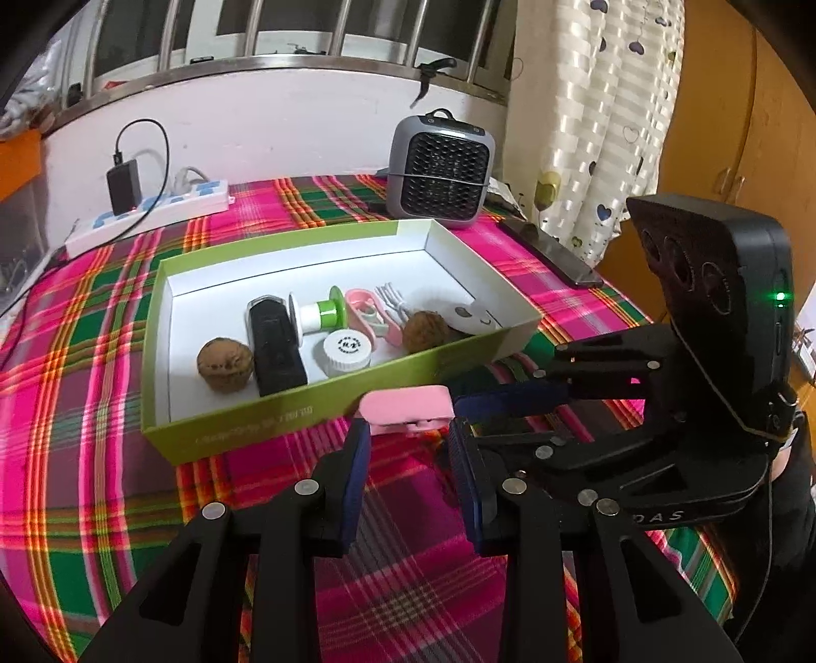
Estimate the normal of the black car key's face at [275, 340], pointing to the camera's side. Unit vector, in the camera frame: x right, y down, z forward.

(0.19, -0.69, -0.70)

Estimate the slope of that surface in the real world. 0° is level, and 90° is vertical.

4 degrees.

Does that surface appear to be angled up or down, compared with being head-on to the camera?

Up.

